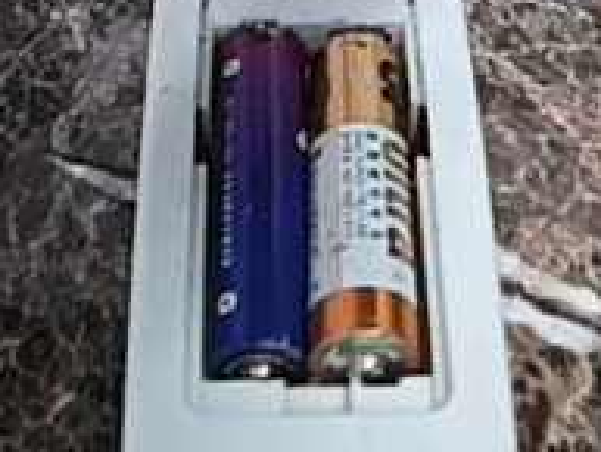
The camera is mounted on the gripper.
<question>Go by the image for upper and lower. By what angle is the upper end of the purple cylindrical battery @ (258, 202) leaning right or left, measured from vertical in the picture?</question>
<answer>0°</answer>
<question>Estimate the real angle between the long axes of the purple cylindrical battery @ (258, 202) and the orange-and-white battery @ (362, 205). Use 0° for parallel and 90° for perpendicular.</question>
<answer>2°</answer>
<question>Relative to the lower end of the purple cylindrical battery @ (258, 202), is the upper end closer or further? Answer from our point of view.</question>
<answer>further</answer>
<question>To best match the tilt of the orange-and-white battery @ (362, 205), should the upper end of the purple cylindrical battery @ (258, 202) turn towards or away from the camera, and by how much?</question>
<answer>turn it away from the camera by 1°</answer>
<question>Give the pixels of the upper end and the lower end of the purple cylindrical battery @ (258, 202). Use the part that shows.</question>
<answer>(259, 26) and (258, 379)</answer>
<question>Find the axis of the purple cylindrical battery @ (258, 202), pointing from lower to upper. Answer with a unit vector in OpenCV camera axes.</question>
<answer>[-0.02, -0.82, 0.58]</answer>
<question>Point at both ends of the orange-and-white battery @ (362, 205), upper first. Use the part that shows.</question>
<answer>(359, 32) and (365, 378)</answer>
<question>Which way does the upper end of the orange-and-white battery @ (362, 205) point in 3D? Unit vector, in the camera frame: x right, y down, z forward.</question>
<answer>[0.02, -0.81, 0.59]</answer>
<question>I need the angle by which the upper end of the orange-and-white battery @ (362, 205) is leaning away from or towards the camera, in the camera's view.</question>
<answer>away by 39°</answer>
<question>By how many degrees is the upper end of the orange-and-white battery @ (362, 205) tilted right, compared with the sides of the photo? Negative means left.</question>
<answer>-1</answer>
